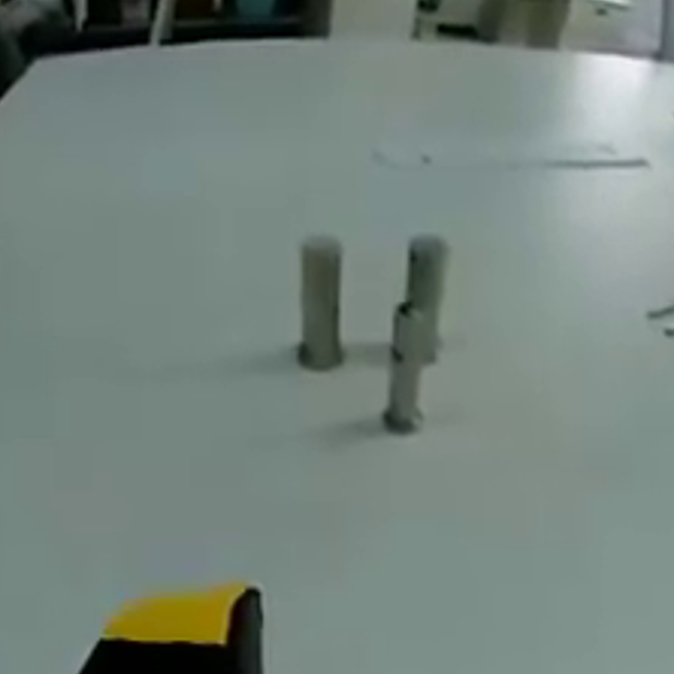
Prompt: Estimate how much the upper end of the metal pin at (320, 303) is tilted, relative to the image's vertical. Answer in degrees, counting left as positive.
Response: -1

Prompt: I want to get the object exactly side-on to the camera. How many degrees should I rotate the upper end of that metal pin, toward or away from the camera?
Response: Turn it away from the camera by 33°

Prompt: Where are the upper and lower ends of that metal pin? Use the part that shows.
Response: (323, 237) and (320, 370)

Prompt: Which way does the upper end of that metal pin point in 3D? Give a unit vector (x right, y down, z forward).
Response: (0.03, -0.81, -0.58)

